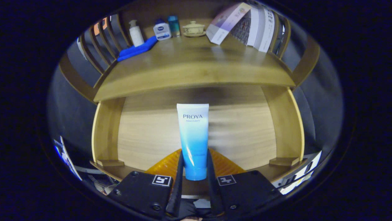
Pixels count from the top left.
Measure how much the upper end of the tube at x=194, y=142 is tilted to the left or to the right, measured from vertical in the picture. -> 2 degrees to the left
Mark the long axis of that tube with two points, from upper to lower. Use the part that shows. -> x=193, y=103 and x=196, y=180
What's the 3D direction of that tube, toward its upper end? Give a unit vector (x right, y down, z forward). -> x=-0.02, y=-1.00, z=-0.03
